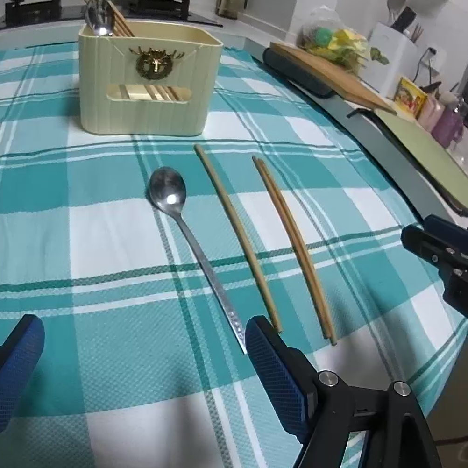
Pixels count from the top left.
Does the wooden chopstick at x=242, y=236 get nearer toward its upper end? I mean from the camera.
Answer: Nope
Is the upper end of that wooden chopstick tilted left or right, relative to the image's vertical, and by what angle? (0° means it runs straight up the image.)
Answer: Left by 24°
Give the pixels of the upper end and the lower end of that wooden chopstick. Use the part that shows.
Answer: x=196, y=144 and x=279, y=332
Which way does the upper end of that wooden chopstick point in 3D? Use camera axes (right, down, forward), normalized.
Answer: [-0.34, -0.78, 0.52]
